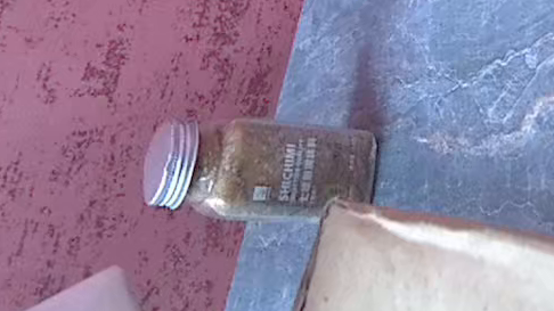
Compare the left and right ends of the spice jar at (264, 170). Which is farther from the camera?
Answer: The right end.
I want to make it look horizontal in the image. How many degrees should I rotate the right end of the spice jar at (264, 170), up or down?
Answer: 0°.
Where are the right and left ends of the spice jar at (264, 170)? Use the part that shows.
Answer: (374, 170) and (142, 170)
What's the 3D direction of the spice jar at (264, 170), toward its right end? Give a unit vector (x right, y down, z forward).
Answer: (0.94, 0.06, 0.32)
